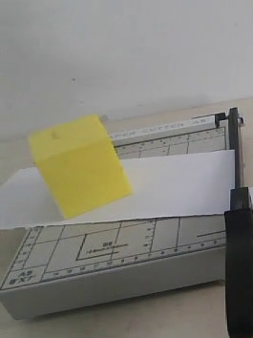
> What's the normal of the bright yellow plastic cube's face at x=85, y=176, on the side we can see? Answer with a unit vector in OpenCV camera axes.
[0.23, 0.38, -0.90]
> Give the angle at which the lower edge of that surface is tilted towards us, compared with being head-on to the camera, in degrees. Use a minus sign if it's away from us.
-23
